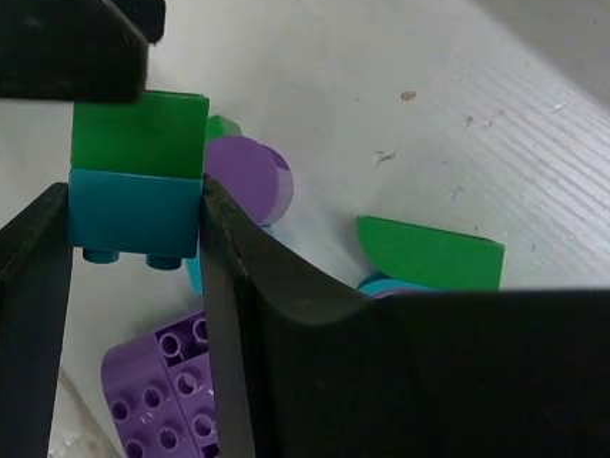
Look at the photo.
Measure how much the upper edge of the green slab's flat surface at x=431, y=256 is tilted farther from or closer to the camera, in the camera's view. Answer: Closer to the camera by 4 degrees
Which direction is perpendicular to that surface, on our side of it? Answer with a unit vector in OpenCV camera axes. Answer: x=-0.14, y=0.03, z=-0.99
